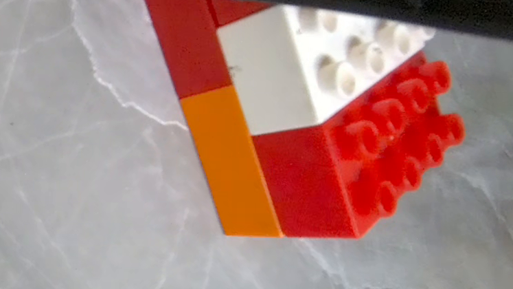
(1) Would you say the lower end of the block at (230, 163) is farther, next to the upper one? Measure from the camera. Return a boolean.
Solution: True
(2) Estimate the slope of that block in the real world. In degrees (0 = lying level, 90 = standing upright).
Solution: 1 degree.
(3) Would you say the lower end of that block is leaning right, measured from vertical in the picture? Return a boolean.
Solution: True
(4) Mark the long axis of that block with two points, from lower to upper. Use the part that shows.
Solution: (254, 241) and (206, 88)
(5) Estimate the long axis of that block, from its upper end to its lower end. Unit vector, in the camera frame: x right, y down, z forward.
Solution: (0.28, 0.93, 0.25)
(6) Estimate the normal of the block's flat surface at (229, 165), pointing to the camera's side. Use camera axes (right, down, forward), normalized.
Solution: (-0.42, 0.35, -0.84)
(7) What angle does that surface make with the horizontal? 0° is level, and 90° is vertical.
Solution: 87 degrees.
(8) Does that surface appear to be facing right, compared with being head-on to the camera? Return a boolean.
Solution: False
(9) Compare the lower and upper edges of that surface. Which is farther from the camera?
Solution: Lower.
